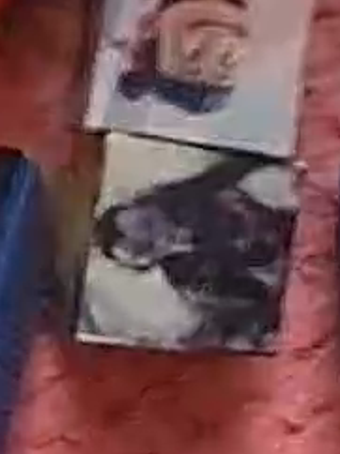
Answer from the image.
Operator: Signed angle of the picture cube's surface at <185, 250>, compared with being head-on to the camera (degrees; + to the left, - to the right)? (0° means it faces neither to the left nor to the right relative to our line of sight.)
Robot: -8
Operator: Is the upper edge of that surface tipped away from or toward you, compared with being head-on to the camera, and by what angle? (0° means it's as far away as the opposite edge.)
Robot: Toward me by 6 degrees.
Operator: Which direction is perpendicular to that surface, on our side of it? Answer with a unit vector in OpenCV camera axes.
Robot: x=0.13, y=0.08, z=-0.99
